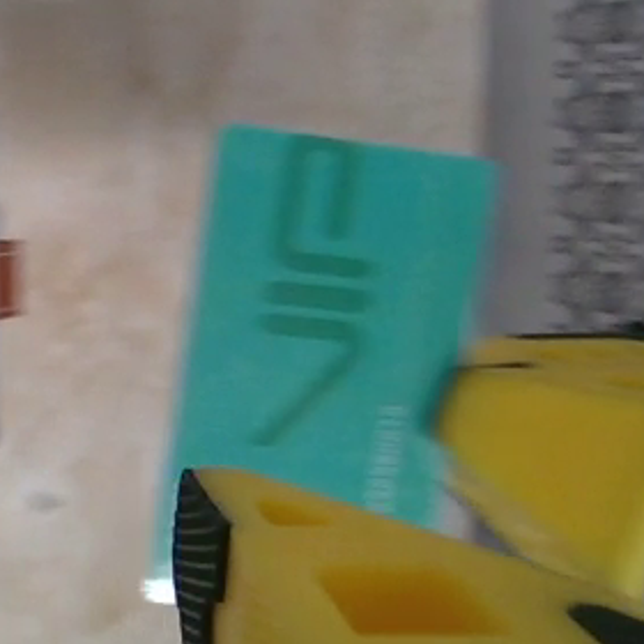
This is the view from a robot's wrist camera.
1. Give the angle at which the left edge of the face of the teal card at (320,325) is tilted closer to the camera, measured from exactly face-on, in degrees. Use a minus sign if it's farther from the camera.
24
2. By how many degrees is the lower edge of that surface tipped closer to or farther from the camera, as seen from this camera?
Farther by 14 degrees
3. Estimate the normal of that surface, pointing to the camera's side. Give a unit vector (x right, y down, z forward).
(0.40, 0.22, -0.89)
